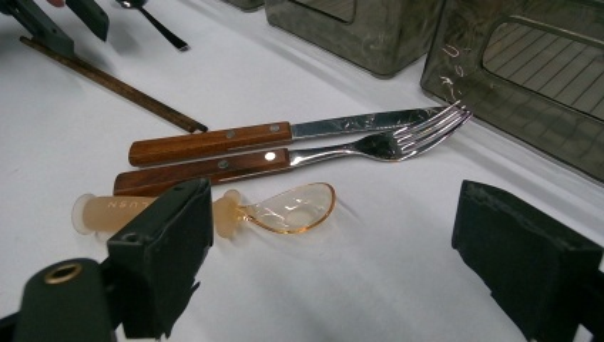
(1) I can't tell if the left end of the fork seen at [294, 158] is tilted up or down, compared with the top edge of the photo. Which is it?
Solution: Down
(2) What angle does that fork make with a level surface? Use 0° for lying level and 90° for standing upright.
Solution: 3 degrees
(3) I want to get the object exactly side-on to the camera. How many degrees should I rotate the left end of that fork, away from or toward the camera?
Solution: Turn it away from the camera by 6 degrees
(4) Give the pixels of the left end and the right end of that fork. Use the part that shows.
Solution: [112, 185] and [473, 131]
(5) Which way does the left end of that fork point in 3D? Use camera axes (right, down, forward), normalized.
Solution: [-0.98, 0.15, -0.10]
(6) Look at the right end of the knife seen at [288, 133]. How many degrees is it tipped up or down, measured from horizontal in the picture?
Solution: Up by 8 degrees
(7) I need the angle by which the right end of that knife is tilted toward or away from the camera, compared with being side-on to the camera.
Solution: Away by 5 degrees
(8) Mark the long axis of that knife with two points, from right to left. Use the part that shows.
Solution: [445, 112] and [127, 155]
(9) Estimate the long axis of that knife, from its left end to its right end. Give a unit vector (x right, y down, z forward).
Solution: [0.99, -0.14, 0.09]
